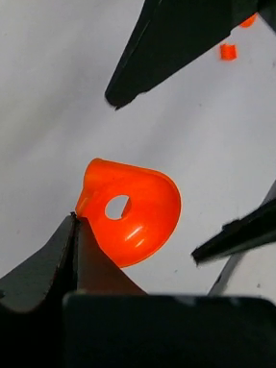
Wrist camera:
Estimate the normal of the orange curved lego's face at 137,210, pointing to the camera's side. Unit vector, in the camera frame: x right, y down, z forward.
[0.38, 0.39, -0.84]
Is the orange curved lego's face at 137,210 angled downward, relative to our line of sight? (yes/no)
Yes.
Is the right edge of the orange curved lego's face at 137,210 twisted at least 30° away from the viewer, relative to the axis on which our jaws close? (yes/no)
No.
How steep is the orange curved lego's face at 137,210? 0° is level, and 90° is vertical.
27°.
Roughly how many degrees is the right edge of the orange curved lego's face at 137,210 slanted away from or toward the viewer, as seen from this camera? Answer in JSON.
{"direction": "away", "degrees": 25}
